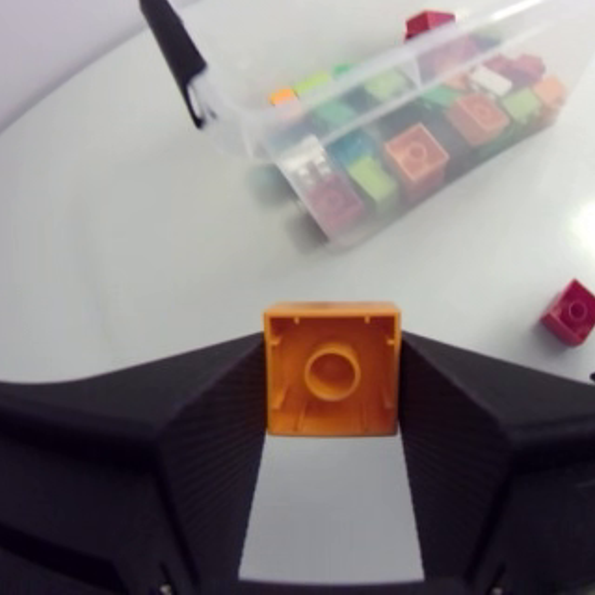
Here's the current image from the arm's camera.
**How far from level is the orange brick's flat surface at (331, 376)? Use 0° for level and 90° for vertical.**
20°

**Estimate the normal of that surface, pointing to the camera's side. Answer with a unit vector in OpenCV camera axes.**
[-0.11, 0.04, -0.99]

